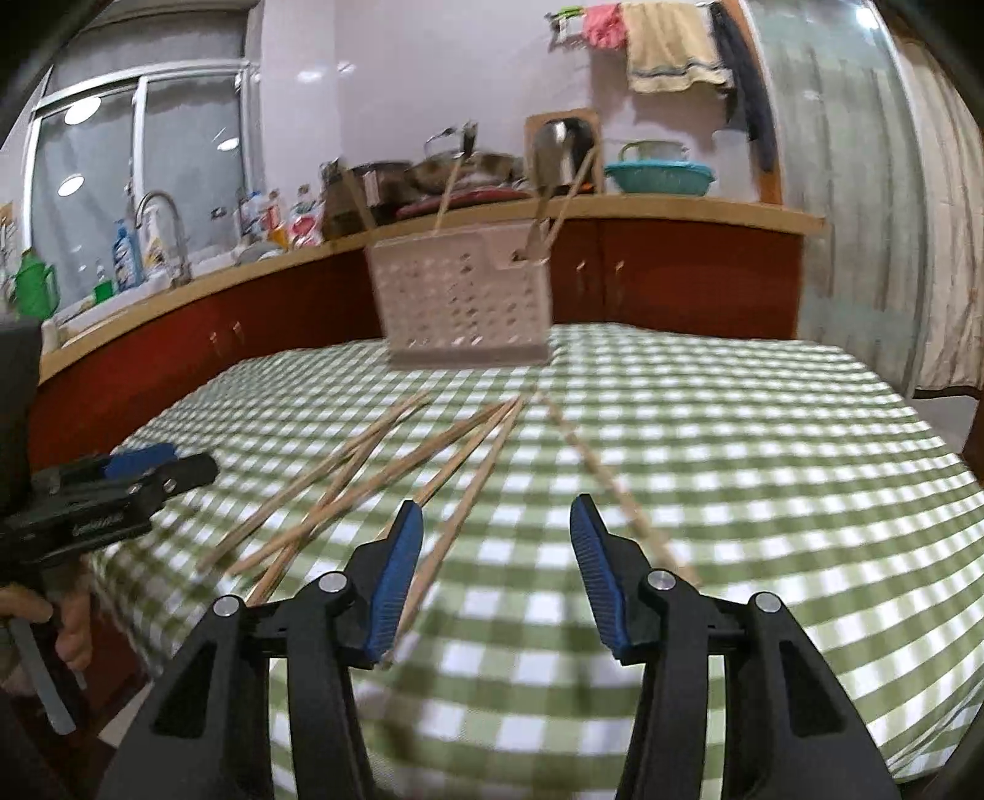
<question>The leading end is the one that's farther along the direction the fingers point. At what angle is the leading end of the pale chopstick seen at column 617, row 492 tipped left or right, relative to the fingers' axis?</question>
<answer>Left by 12 degrees</answer>
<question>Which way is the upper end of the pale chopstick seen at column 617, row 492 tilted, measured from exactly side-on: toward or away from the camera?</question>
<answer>Away</answer>
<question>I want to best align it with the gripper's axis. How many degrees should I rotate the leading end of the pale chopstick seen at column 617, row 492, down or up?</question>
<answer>Turn it down by 10 degrees</answer>
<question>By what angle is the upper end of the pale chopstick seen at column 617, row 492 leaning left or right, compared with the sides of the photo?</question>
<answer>Left by 38 degrees</answer>
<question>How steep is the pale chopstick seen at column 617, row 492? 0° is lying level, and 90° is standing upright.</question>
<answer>2 degrees</answer>
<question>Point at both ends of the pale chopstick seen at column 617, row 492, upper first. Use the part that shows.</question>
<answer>column 538, row 395 and column 693, row 590</answer>
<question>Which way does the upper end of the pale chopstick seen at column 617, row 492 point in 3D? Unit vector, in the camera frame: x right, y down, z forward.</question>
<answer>[-0.20, -0.37, 0.91]</answer>
